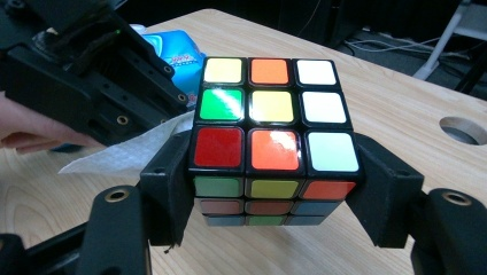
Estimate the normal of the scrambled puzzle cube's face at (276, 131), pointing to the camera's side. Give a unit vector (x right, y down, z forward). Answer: [0.04, -0.52, -0.85]
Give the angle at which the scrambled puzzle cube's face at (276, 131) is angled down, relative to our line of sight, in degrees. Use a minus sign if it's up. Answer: -33
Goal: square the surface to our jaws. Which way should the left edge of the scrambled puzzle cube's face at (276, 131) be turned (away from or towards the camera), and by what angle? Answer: Turn it 2 degrees away from the camera.
